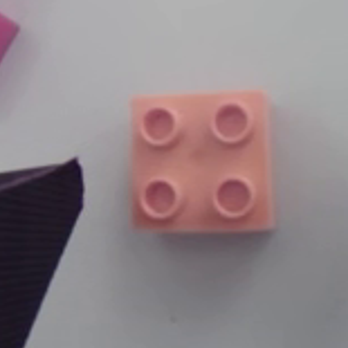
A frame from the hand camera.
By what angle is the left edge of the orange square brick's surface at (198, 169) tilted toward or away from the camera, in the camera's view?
10 degrees away from the camera
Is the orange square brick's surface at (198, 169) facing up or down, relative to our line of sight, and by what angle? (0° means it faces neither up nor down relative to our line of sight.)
3 degrees up
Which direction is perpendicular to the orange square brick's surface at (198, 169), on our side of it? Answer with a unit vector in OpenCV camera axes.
[-0.22, -0.05, -0.97]
